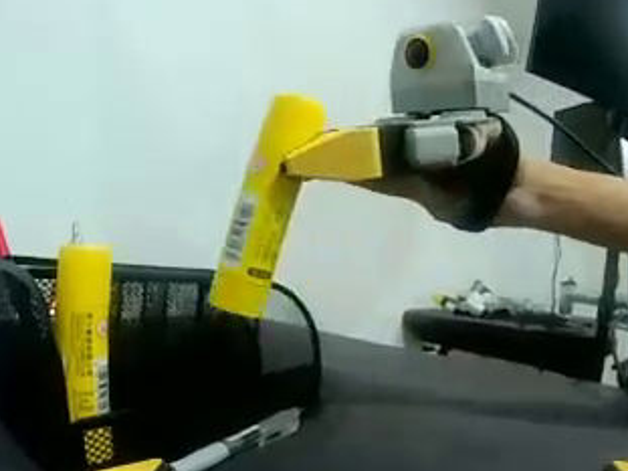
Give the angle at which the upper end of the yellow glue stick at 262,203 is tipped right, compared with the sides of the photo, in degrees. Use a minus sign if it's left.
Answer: 14
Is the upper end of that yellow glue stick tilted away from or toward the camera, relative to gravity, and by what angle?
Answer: toward the camera by 5 degrees
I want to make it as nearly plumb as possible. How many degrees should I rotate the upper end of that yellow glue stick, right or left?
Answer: turn it left by 6 degrees
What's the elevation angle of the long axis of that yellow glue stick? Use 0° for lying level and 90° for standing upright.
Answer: 82 degrees
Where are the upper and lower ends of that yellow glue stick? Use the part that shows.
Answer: 293,93 and 237,314
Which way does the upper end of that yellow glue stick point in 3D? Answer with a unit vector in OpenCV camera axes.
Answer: (0.24, -0.97, -0.01)
